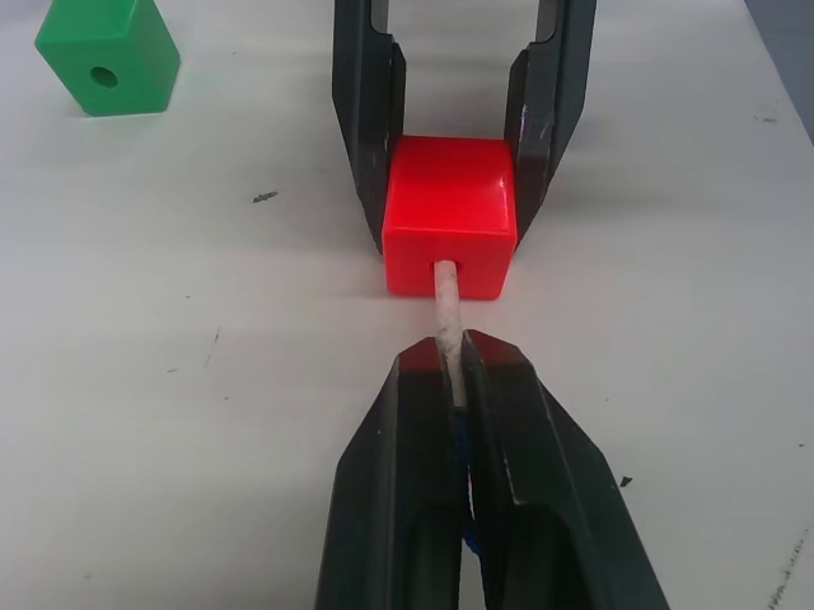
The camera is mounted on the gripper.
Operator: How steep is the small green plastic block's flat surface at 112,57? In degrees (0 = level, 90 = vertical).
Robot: 85°.
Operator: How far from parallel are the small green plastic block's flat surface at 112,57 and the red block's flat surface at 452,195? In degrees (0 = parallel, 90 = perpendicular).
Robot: 85°.
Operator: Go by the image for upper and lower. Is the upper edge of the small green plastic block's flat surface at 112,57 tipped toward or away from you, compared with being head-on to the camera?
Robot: Toward.
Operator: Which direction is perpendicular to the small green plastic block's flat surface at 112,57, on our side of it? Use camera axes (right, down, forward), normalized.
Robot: x=0.06, y=0.90, z=-0.43
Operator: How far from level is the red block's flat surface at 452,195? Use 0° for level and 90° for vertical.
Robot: 2°.
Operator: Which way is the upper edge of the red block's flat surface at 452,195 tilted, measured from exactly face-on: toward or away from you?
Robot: Away.
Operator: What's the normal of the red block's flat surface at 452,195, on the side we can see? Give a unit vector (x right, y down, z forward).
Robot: x=0.00, y=-0.50, z=-0.87
